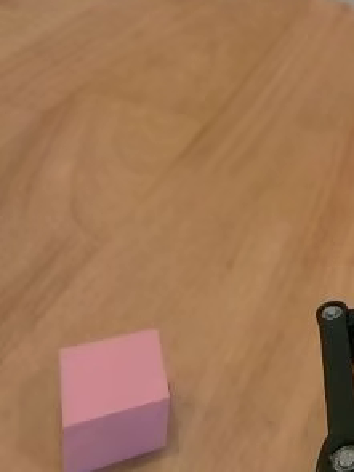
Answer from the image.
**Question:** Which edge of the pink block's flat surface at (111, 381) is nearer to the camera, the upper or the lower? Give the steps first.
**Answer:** Normal (right, down, forward): x=0.03, y=-0.71, z=-0.70
Result: lower

